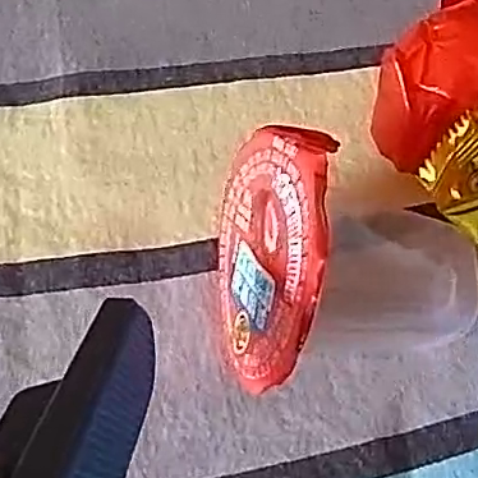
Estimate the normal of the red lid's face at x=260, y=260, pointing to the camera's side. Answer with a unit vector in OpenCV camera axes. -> [-0.92, -0.09, -0.38]
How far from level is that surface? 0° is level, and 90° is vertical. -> 72°
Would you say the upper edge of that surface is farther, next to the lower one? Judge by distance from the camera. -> yes
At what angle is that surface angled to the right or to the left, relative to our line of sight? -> 66° left
